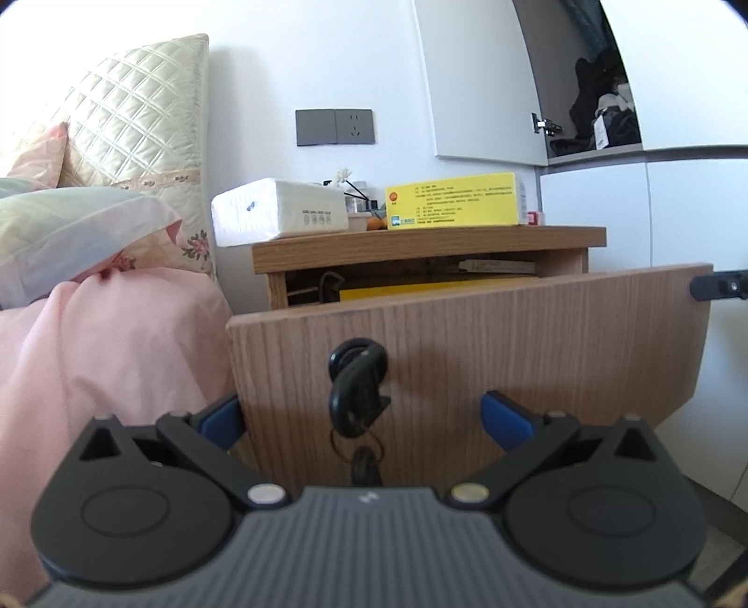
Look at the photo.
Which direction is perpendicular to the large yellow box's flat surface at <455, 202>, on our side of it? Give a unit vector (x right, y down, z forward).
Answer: [-0.63, 0.20, -0.75]
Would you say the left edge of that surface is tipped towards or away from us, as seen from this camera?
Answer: Away from us
